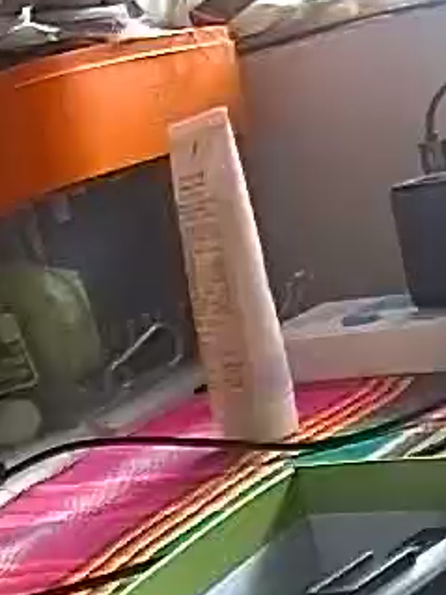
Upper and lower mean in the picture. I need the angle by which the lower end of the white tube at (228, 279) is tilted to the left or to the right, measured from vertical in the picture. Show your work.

Ends: lower (264, 448); upper (194, 112)
Result: 12 degrees to the right

